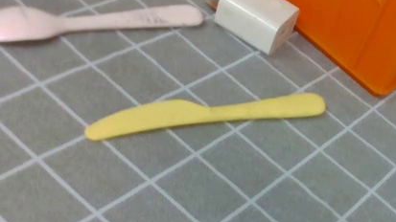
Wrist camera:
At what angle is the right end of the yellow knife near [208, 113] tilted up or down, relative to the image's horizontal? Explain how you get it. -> Ends: right [325, 102]; left [84, 125]
Result: 5° up
